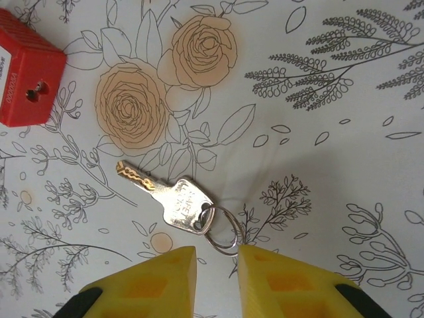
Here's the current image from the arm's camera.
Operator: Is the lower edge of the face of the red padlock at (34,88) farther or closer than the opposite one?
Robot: farther
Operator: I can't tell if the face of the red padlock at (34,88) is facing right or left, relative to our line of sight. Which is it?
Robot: right
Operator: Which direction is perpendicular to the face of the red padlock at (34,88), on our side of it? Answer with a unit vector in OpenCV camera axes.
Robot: x=0.79, y=0.58, z=-0.20
